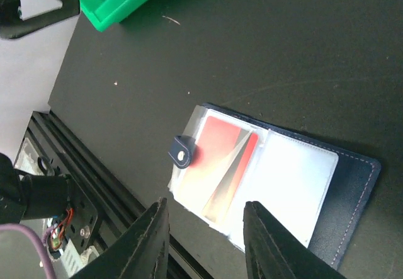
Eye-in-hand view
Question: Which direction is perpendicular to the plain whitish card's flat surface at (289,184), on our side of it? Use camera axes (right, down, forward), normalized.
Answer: (-0.61, -0.15, -0.78)

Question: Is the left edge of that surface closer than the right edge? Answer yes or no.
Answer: no

